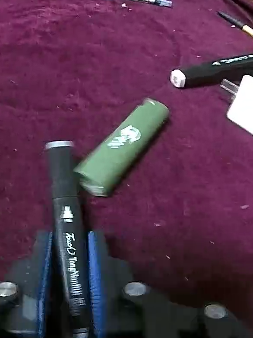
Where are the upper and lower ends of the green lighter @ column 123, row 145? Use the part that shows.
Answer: column 163, row 103 and column 83, row 188
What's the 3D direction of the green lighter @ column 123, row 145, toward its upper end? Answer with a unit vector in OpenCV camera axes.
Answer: [0.56, -0.63, 0.54]
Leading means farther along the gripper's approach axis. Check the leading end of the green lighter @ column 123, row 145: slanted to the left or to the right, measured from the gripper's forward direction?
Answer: Right
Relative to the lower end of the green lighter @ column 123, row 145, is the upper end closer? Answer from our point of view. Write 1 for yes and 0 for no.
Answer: 0
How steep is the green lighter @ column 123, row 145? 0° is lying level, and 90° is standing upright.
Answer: 1 degree
